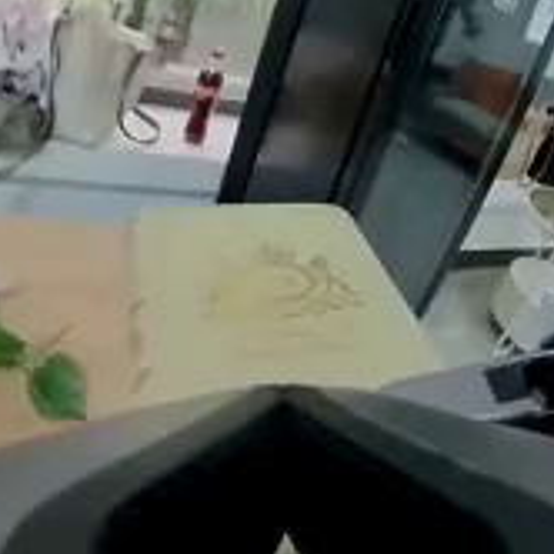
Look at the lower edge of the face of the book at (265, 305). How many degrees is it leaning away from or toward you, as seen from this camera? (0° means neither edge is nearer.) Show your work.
Normal (right, down, forward): (0.10, -0.70, -0.71)
Result: 41° toward
